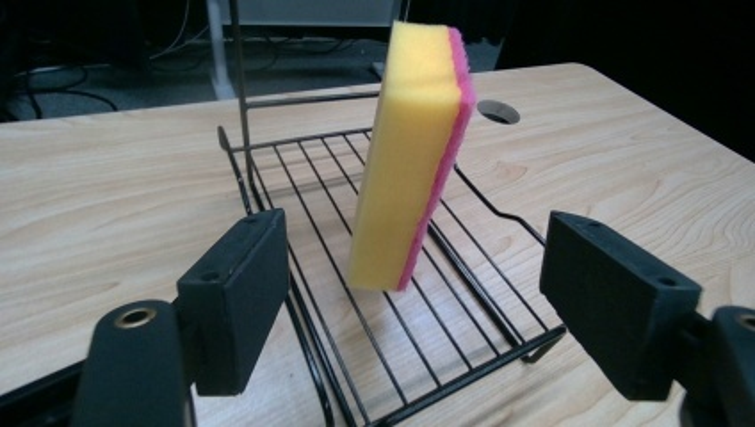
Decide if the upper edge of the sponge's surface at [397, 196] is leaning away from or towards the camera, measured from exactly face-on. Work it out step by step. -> Normal (right, down, forward): x=-0.12, y=0.68, z=-0.72
Result: towards the camera
